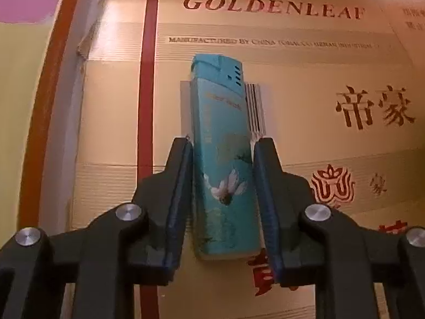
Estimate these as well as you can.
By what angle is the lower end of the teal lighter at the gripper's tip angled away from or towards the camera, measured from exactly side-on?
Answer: towards by 18 degrees
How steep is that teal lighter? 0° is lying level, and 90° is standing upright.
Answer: 4 degrees
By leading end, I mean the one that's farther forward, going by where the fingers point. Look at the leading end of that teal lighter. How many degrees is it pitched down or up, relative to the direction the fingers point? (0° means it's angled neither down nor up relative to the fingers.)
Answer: up by 42 degrees
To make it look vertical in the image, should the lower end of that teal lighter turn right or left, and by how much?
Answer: turn it left by 3 degrees
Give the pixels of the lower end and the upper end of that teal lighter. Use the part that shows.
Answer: (x=227, y=260) and (x=214, y=53)
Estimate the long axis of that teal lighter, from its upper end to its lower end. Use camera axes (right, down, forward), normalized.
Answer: [0.04, 0.96, -0.28]
